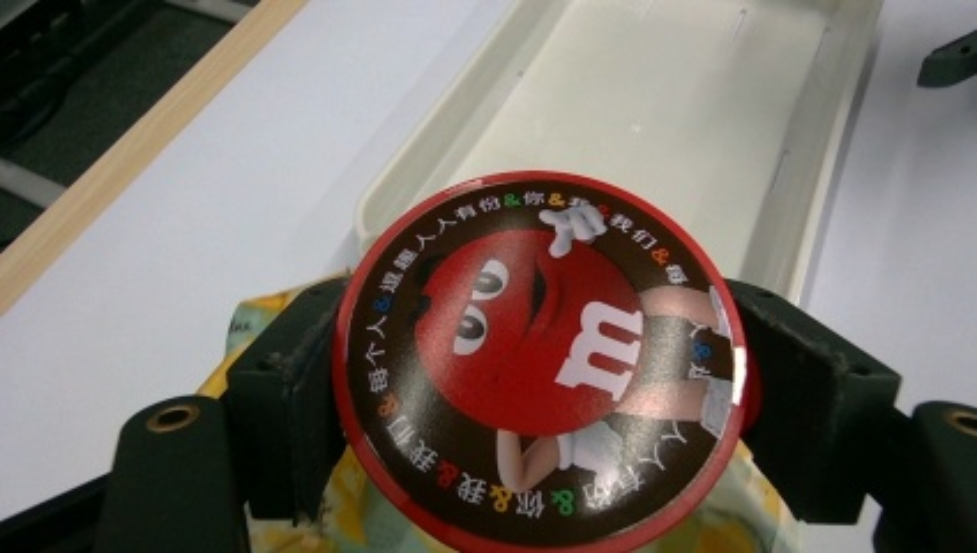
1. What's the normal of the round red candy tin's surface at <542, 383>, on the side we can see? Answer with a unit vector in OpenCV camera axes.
(-0.03, -0.38, -0.92)
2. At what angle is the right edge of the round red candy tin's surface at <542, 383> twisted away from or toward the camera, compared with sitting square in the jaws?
Toward by 2°
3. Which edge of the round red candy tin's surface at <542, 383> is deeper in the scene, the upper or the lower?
Upper
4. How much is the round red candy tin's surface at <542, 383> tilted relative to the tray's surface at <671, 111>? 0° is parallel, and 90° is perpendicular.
6°
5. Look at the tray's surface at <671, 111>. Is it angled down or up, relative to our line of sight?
Up
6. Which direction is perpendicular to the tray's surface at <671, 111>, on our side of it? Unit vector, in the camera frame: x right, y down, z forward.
(-0.10, -0.46, -0.88)
